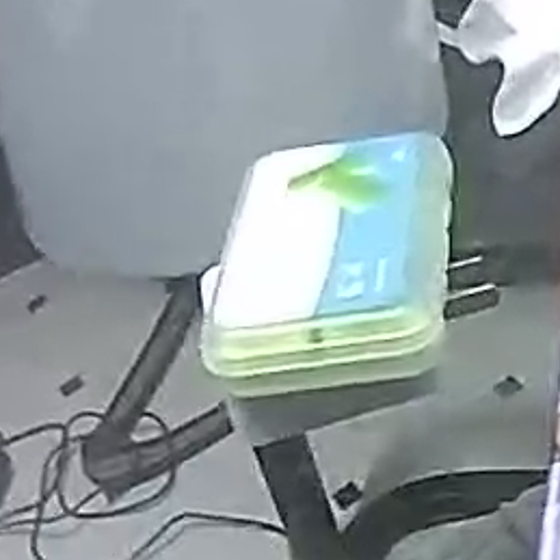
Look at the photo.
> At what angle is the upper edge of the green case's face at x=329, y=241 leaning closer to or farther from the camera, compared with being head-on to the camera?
57 deg farther from the camera.
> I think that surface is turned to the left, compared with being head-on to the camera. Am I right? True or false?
True.
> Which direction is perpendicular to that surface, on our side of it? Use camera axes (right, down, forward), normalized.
[-0.22, -0.81, -0.54]
